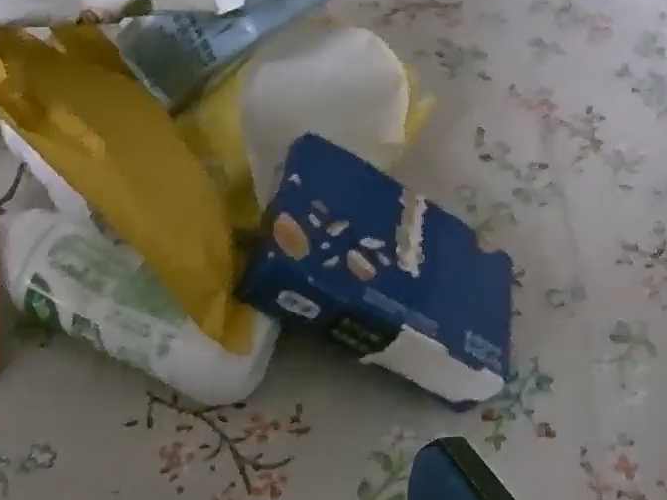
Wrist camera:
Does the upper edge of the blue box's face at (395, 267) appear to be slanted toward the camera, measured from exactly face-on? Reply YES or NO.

NO

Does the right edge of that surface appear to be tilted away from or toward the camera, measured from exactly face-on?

away

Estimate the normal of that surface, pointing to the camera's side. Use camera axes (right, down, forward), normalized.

(0.50, -0.54, -0.68)

